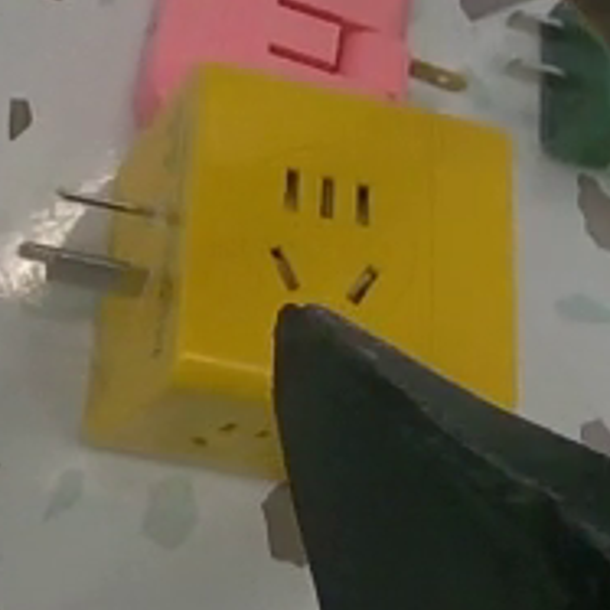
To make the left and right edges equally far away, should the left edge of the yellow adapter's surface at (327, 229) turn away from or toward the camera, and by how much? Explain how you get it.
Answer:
Normal (right, down, forward): x=0.38, y=-0.28, z=-0.88
Result: Turn it away from the camera by 25 degrees.
